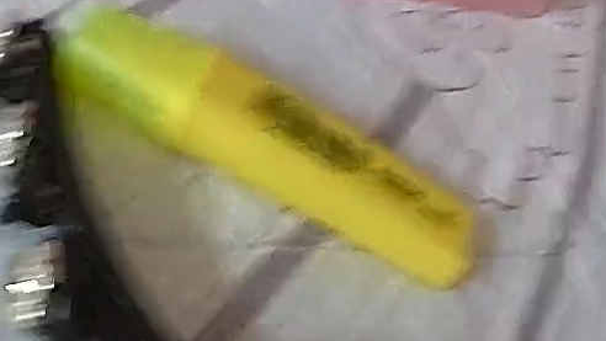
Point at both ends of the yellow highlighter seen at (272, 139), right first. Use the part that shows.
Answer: (472, 261) and (61, 29)
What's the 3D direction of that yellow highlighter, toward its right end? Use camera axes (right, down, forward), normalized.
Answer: (0.87, 0.47, 0.15)
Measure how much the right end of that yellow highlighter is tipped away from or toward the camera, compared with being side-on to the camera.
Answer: 6° away
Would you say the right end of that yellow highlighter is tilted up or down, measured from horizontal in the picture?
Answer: Down
